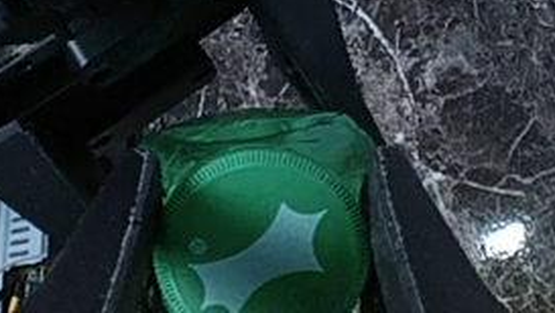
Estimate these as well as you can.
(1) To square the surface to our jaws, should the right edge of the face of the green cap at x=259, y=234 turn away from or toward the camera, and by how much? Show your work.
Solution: Normal (right, down, forward): x=0.03, y=0.12, z=-0.99
Line between the fingertips: x=1.00, y=-0.01, z=0.01
Result: Turn it toward the camera by 1 degree.
